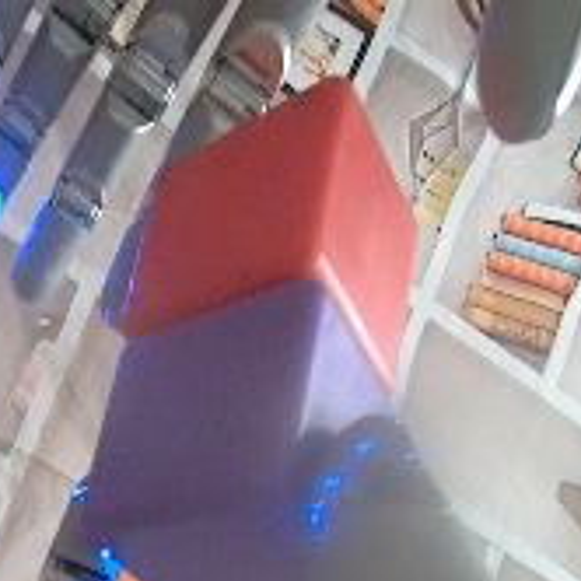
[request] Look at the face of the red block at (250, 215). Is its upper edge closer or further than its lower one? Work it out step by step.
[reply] Normal (right, down, forward): [-0.39, -0.66, -0.65]
Result: further
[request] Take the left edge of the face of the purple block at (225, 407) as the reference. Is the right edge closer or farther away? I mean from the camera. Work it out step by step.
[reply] Normal (right, down, forward): [-0.40, -0.64, -0.66]
Result: closer
